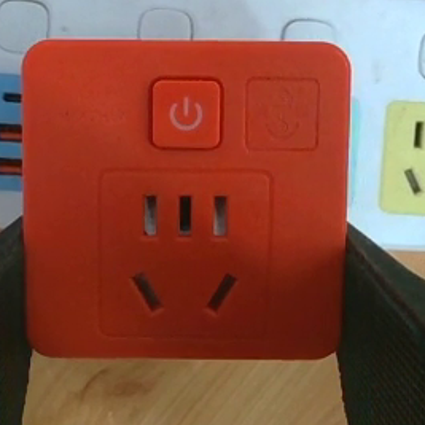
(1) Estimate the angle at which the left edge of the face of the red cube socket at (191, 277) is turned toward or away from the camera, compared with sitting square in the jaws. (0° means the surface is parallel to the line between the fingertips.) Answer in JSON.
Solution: {"direction": "none", "degrees": 0}
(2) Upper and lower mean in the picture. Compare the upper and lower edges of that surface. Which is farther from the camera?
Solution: The lower edge.
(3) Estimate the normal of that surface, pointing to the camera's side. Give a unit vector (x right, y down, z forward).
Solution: [0.02, 0.21, -0.98]
